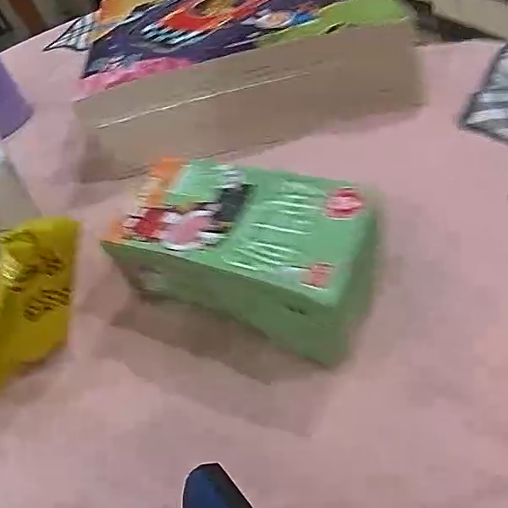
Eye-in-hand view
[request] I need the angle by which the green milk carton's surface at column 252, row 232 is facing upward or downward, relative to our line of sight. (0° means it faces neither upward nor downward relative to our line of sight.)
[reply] up by 47 degrees
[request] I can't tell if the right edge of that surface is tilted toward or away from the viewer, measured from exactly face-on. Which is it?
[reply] toward
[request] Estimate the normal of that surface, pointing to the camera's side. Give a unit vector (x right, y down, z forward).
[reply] (-0.18, -0.69, -0.70)
